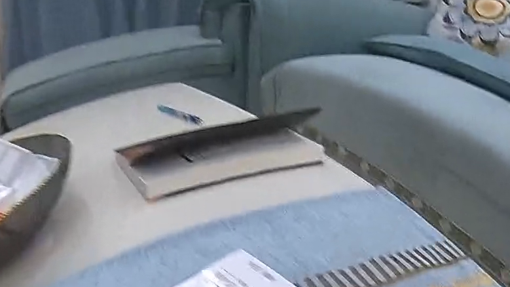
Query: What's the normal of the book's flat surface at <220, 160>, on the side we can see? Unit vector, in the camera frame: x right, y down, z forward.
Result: [0.14, -0.82, -0.55]
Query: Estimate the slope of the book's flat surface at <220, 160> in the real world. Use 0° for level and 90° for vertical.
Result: 15°
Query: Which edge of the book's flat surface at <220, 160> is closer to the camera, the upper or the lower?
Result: lower
